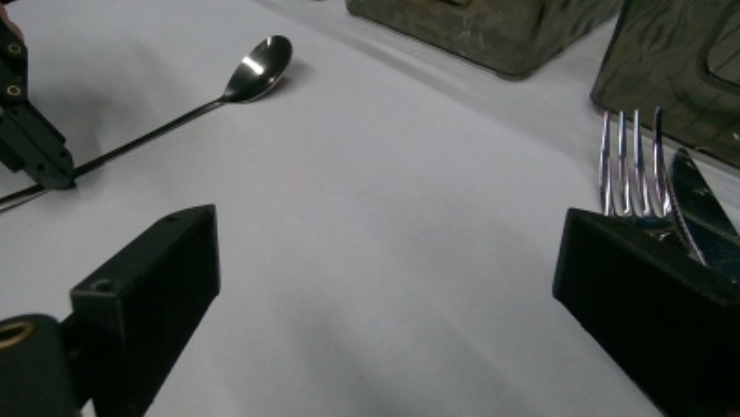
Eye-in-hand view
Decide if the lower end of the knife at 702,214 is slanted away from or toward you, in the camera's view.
Toward.
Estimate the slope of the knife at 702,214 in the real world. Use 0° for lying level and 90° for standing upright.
1°.
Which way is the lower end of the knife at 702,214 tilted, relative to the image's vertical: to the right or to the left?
Right.
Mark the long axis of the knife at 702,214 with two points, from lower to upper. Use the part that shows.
734,282 and 673,151
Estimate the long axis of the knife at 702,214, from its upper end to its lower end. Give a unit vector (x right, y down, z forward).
(-0.17, 0.77, -0.62)
